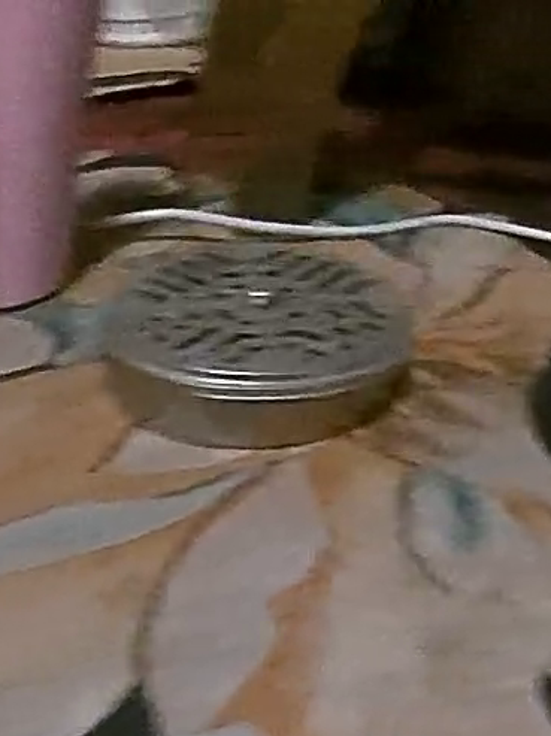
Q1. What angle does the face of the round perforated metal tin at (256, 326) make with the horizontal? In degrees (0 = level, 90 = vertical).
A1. 1°.

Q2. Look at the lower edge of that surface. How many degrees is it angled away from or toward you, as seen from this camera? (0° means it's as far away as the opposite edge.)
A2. Toward by 58°.

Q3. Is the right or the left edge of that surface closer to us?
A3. Left.

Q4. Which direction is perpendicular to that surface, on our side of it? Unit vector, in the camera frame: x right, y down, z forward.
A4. (0.12, -0.82, -0.56)

